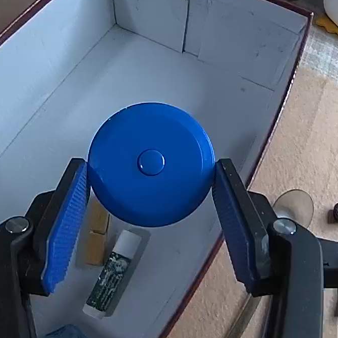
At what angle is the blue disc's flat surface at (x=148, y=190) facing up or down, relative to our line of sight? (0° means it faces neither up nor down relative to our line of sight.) 0 degrees.
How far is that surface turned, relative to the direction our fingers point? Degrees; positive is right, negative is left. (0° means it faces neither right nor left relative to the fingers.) -4
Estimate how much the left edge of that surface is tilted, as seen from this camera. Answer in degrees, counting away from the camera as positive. 4
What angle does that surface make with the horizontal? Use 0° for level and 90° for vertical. 16 degrees.
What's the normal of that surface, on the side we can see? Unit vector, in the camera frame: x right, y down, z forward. [0.00, -0.06, -1.00]
